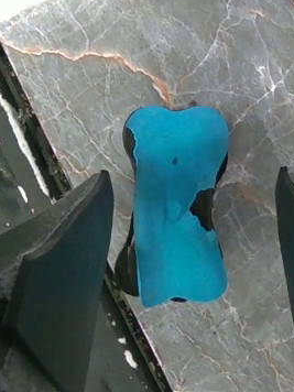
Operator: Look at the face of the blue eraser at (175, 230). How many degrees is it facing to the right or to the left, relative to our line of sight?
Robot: 3° right
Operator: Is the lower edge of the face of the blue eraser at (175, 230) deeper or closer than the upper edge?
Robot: deeper
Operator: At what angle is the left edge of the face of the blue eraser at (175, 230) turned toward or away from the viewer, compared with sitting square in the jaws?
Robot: 6° toward
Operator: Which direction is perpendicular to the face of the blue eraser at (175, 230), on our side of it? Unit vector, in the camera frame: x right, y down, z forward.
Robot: (0.00, 0.22, -0.98)
